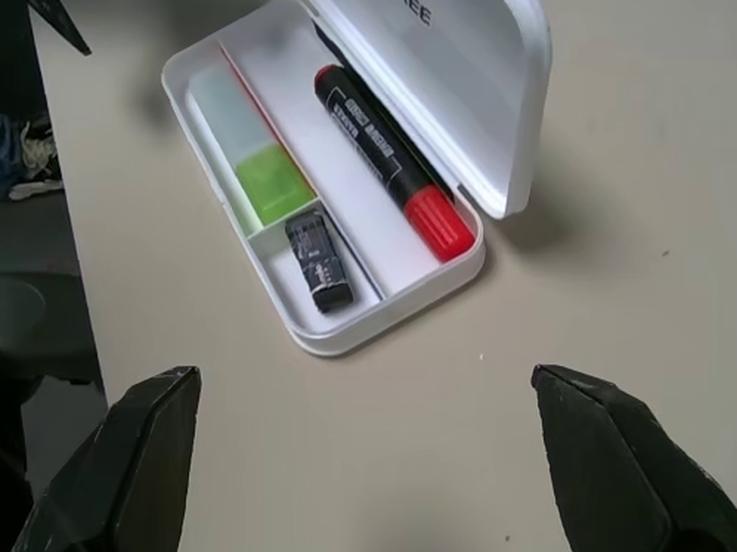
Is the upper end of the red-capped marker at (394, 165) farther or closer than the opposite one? farther
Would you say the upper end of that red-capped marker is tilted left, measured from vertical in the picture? yes
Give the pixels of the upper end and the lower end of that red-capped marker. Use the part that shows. (325, 66) and (458, 257)
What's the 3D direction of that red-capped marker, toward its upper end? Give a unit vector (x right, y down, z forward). [-0.44, -0.74, 0.51]
